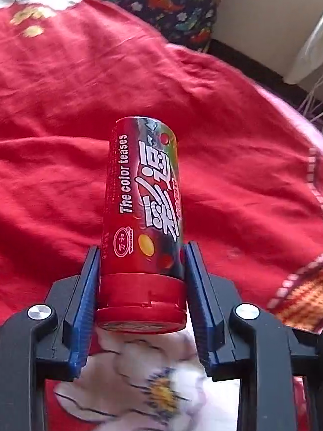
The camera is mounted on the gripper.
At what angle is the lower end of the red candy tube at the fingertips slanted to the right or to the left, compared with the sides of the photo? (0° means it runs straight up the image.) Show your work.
Ends: lower (x=137, y=335); upper (x=147, y=116)
Result: 3 degrees to the left.
